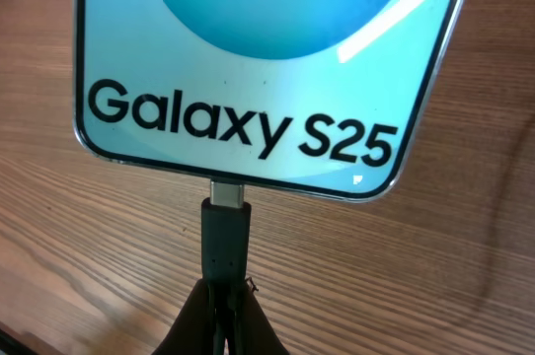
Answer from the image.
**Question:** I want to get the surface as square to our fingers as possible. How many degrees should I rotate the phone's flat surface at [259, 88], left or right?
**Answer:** Turn it right by 5 degrees.

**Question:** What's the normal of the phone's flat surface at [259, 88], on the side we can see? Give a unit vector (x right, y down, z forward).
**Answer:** (0.05, 0.28, -0.96)

